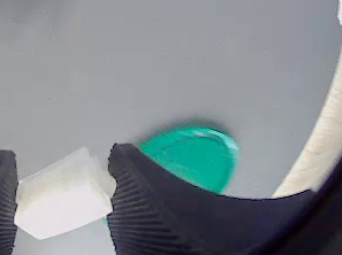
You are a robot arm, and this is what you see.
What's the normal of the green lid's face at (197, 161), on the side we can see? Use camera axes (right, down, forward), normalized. (0.33, 0.34, -0.88)
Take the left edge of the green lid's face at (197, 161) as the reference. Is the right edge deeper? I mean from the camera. yes
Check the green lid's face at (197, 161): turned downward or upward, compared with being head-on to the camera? downward
